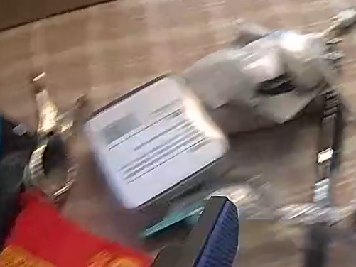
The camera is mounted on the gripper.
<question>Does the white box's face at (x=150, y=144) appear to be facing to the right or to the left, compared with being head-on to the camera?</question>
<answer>Left</answer>
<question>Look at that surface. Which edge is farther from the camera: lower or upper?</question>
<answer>Upper</answer>
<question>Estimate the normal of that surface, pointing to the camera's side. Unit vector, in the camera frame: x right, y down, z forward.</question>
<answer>(-0.13, -0.47, -0.87)</answer>
